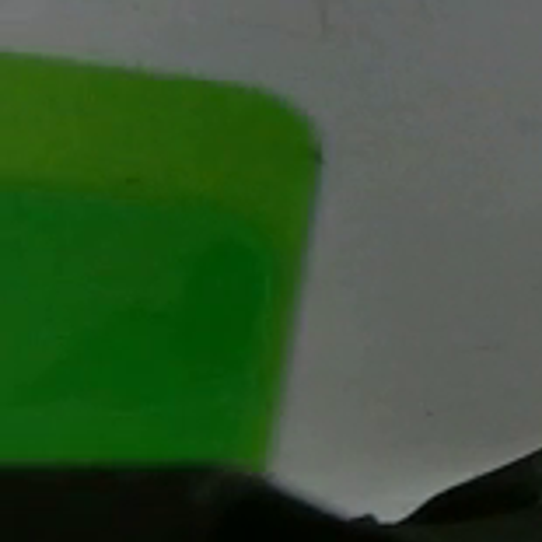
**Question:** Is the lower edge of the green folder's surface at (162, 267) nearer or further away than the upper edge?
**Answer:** Further away.

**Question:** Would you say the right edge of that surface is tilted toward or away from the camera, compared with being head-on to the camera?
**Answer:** Toward.

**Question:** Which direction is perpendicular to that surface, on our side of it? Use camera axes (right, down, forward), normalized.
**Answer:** x=-0.10, y=0.52, z=-0.85

